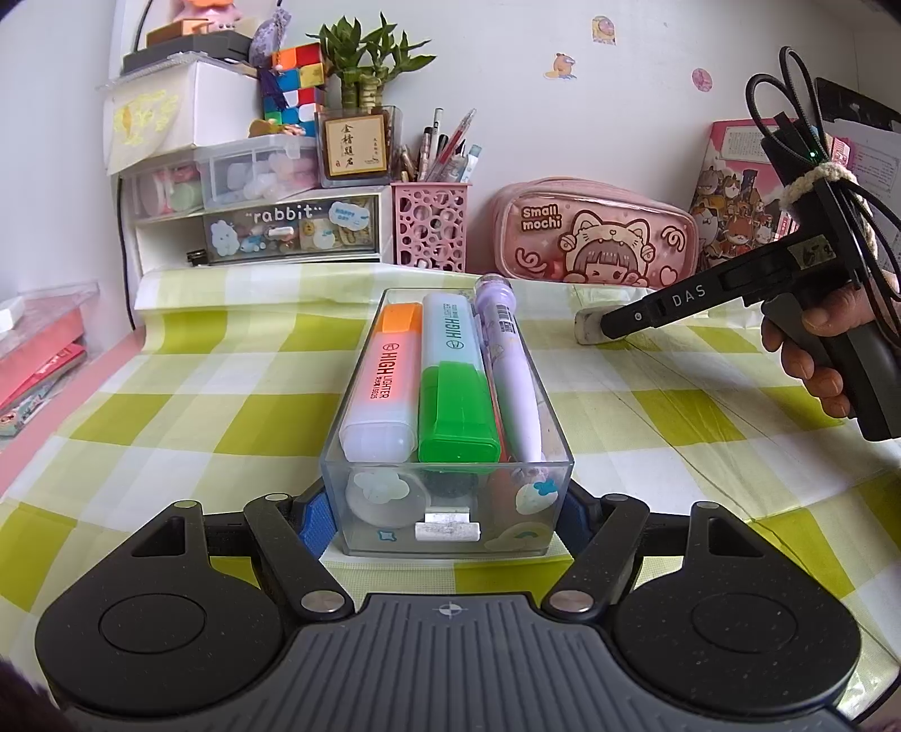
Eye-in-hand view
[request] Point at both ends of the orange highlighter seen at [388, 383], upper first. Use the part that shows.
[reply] [405, 299] and [372, 466]
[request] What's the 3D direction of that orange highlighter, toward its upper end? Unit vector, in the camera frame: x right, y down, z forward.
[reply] (-0.03, -0.48, 0.88)
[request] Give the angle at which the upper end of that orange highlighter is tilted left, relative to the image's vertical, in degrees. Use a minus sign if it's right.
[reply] -11
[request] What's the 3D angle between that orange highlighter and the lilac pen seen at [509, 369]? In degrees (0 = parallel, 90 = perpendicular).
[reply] 5°
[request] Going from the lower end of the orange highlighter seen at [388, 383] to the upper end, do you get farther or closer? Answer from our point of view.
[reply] Farther
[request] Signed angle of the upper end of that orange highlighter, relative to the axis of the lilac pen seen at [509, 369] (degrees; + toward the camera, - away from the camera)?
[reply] -5
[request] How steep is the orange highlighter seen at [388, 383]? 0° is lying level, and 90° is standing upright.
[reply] 0°
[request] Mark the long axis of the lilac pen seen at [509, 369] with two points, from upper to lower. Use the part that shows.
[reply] [487, 274] and [529, 464]
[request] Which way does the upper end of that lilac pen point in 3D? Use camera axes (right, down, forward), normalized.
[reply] (-0.01, -0.56, 0.83)
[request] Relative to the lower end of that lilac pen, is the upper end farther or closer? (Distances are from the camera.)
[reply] Farther
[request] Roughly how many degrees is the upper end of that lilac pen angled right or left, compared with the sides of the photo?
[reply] 12° left
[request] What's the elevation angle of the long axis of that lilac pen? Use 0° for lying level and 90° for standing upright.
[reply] 6°
